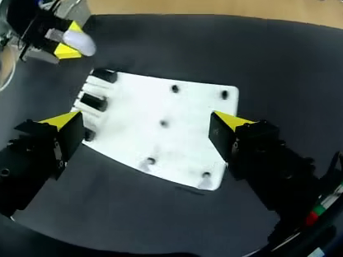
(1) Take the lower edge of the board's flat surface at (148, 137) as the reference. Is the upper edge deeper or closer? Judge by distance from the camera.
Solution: deeper
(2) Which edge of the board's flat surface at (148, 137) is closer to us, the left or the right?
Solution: the right edge
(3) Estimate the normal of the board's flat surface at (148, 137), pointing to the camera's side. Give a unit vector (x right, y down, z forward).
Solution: x=-0.23, y=-0.25, z=-0.94
